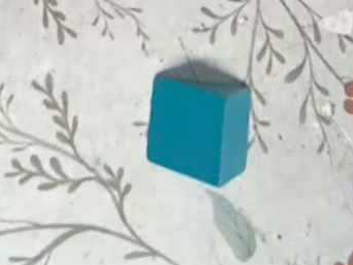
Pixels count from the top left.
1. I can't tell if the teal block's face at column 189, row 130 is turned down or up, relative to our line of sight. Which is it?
Down
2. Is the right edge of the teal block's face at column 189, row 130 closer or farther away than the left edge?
Closer
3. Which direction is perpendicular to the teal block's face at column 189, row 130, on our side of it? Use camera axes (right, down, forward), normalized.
(-0.38, 0.18, -0.91)
